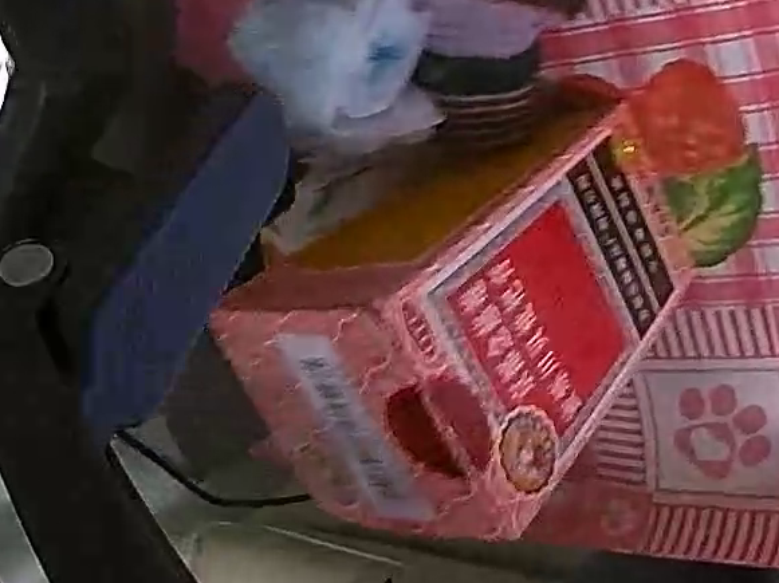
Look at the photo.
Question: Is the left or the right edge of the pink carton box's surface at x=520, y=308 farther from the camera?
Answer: Right

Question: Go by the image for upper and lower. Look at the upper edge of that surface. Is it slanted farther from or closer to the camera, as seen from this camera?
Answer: Farther

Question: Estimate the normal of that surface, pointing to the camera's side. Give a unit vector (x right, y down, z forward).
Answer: x=0.69, y=-0.08, z=-0.72

